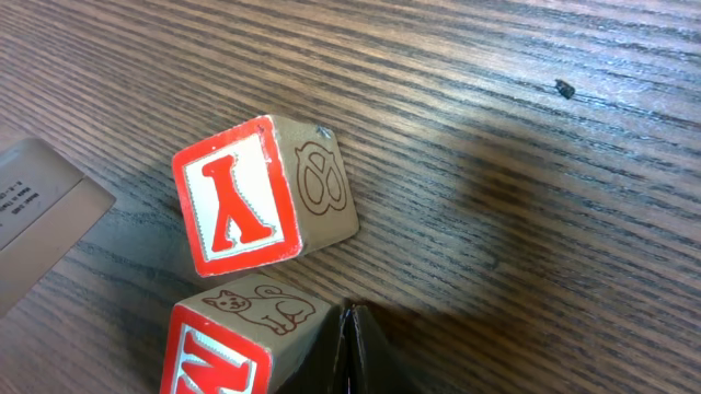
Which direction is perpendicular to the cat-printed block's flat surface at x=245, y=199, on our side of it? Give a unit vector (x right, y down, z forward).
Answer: x=-0.38, y=0.05, z=-0.92
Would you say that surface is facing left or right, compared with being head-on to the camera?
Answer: left
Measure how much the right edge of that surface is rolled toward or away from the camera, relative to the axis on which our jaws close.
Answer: 23° toward
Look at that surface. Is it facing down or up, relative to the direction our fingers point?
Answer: up
